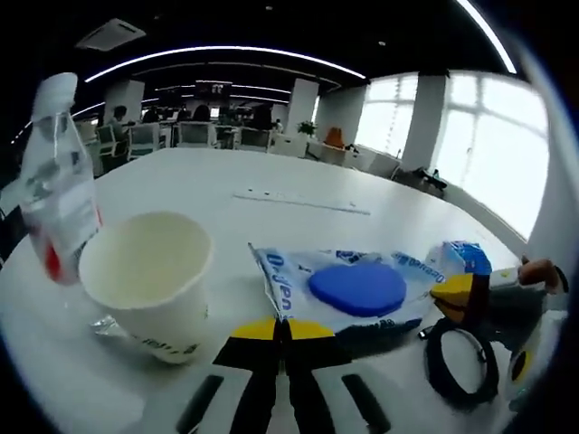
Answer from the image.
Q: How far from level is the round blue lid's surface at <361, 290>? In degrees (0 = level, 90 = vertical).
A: 3°
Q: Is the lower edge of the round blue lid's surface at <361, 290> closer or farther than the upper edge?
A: closer
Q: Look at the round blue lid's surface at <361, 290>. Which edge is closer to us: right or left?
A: the left edge
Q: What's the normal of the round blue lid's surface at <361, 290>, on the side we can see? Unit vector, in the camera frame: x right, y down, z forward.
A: [0.13, -0.90, -0.42]
